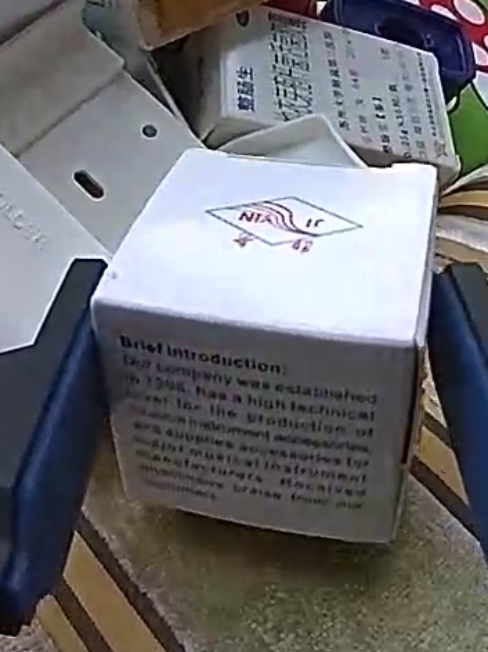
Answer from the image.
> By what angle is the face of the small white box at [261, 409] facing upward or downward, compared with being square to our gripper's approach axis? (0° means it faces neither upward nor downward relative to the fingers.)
Downward by 8 degrees.
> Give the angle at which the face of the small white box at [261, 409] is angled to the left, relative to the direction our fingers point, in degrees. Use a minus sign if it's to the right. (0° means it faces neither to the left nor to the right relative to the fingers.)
11
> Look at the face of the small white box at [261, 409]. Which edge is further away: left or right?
The left edge.
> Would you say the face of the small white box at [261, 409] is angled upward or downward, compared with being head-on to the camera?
Downward.
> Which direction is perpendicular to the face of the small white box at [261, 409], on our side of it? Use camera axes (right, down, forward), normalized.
(-0.20, 0.64, -0.74)
